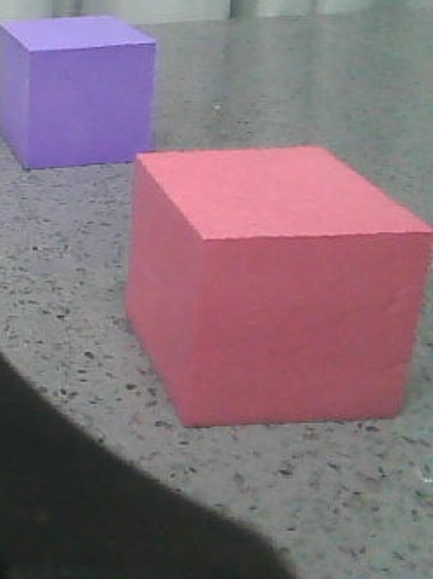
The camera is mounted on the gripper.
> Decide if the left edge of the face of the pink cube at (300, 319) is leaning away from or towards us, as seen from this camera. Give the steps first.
Normal (right, down, forward): [0.32, 0.50, -0.80]
Result: towards us
